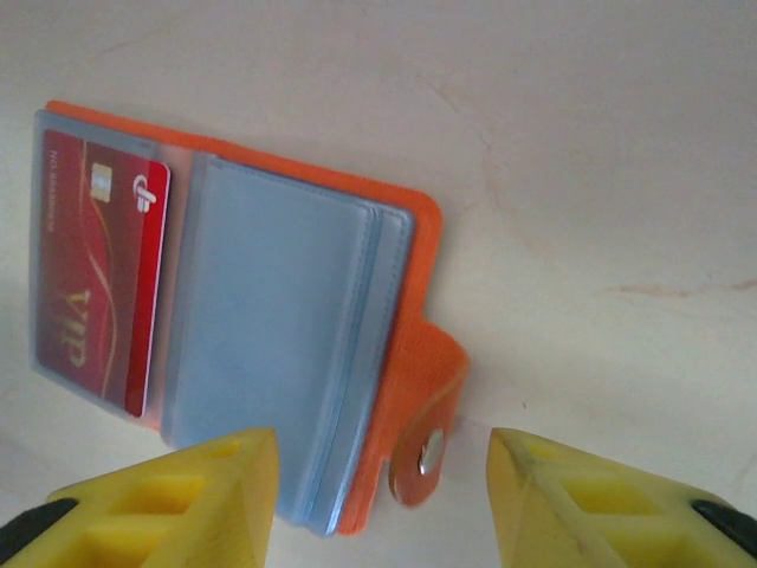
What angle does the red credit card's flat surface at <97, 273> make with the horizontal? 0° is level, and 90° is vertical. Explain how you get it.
Normal (right, down, forward): (-0.37, 0.19, -0.91)
Up: (-0.35, 0.18, -0.92)
Result: 2 degrees.
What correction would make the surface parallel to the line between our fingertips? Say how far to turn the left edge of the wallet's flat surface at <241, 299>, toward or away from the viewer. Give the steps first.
Normal (right, down, forward): (-0.32, 0.17, -0.93)
Line between the fingertips: (1.00, 0.01, 0.00)
Result: Turn it 19 degrees toward the viewer.
